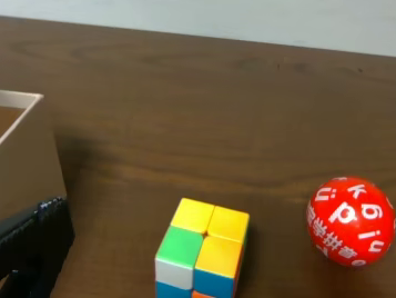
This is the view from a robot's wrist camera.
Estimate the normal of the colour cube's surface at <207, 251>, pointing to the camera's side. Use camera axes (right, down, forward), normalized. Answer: [0.02, -0.77, -0.63]
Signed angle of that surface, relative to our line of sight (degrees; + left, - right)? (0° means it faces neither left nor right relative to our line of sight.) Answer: -2
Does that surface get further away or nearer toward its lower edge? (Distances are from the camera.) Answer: nearer
